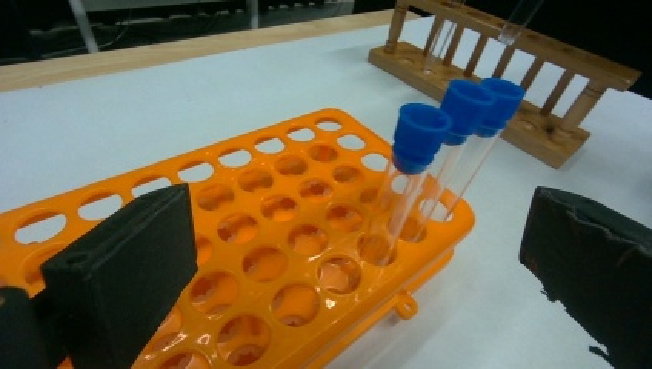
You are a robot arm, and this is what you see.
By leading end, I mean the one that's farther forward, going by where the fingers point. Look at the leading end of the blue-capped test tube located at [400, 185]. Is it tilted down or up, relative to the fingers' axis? Down
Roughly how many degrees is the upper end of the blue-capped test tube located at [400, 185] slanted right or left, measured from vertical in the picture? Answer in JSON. {"direction": "right", "degrees": 21}
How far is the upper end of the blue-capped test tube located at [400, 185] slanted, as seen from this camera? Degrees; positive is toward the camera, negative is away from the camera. 47
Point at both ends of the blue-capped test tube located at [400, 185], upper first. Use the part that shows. [430, 105] and [370, 263]
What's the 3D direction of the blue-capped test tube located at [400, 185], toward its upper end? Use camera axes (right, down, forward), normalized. [0.10, -0.68, -0.73]
